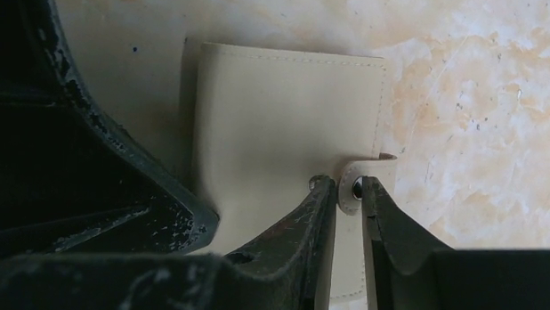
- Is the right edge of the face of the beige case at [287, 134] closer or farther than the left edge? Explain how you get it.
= Normal (right, down, forward): x=0.20, y=0.36, z=-0.91
Result: Farther
